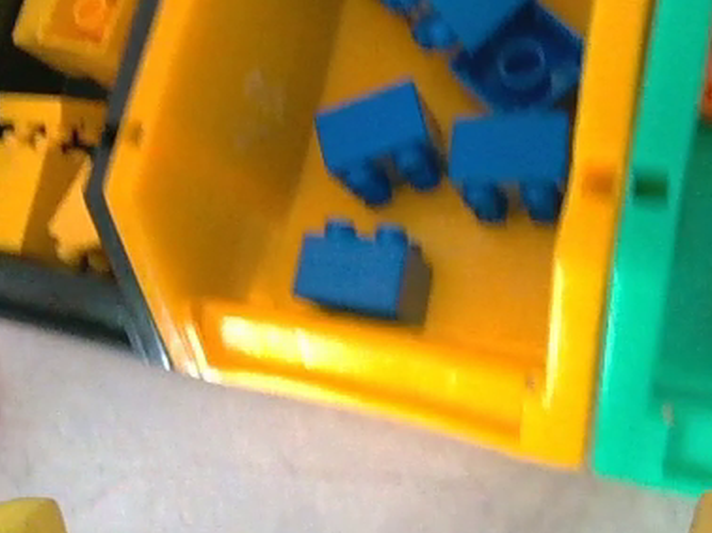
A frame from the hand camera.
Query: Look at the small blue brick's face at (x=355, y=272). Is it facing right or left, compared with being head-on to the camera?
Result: Left.
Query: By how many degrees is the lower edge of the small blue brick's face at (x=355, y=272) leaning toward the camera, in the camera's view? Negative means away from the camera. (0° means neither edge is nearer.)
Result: 12
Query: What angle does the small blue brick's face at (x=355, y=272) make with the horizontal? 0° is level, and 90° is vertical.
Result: 3 degrees.
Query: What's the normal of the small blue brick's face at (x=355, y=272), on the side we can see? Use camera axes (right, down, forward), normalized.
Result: (-0.34, -0.21, -0.92)
